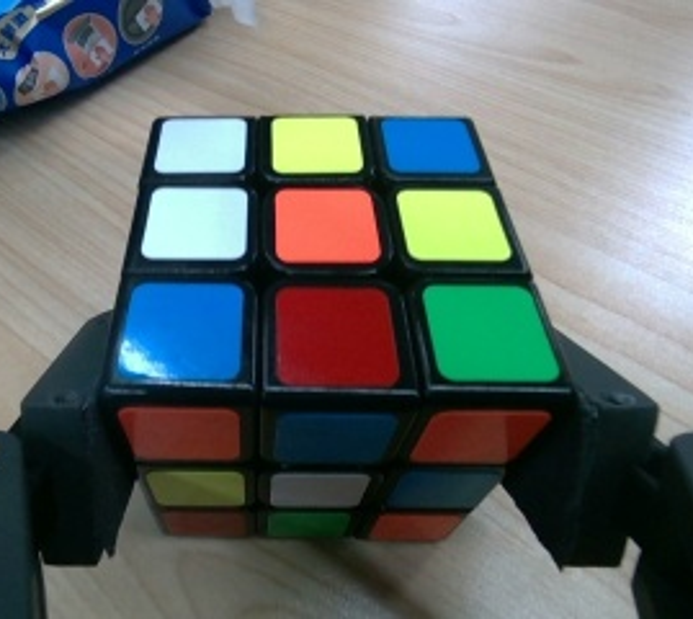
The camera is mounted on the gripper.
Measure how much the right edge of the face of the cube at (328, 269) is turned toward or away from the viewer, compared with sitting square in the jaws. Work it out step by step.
Normal (right, down, forward): [0.13, -0.59, -0.80]
Line between the fingertips: [0.99, 0.01, 0.15]
Result: 0 degrees
